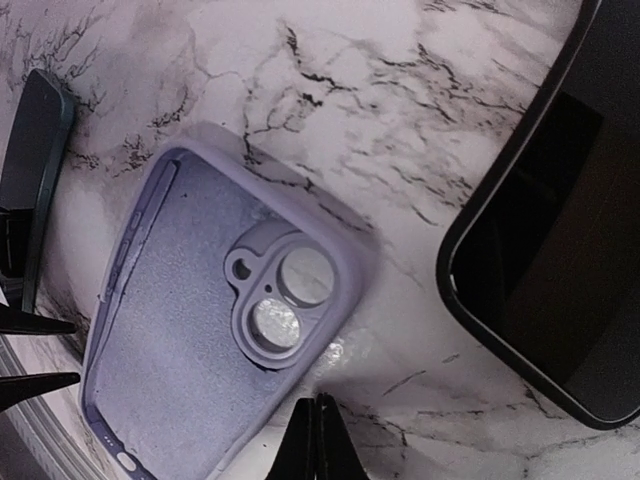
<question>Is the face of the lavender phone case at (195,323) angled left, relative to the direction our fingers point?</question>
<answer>Yes.</answer>
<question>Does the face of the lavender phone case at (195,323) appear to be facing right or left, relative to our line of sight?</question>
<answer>Left.</answer>
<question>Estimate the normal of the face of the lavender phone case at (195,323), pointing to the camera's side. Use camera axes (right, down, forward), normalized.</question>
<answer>x=-0.32, y=0.06, z=-0.94</answer>
